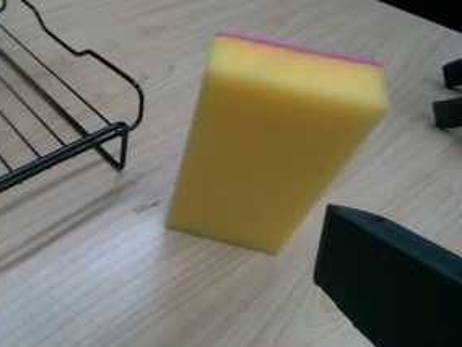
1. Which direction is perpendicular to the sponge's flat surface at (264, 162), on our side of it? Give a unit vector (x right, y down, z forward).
[-0.05, 0.69, -0.72]
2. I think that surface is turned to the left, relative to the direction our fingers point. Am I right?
yes
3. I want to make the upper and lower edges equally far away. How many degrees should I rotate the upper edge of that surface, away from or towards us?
turn it away from us by 42 deg
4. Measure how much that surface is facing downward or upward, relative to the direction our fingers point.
down by 32 deg
